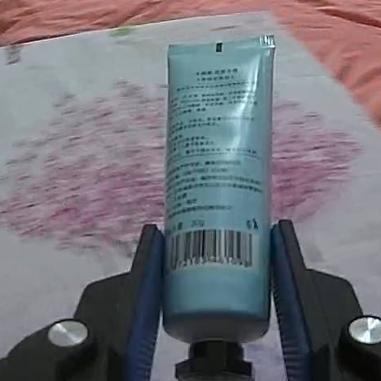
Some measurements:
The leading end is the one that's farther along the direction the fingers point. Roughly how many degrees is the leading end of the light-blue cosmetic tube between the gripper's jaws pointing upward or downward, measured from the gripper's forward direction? 47° up
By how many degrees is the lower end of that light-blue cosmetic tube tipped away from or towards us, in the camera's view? 22° towards
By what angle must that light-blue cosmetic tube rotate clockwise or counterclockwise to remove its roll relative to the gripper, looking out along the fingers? Turn it 1° CCW
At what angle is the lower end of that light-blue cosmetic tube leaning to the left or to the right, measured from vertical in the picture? 1° left
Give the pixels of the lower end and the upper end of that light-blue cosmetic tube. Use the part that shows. [216, 345] and [222, 32]
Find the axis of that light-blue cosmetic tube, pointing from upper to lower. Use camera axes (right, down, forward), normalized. (-0.04, 0.94, -0.34)
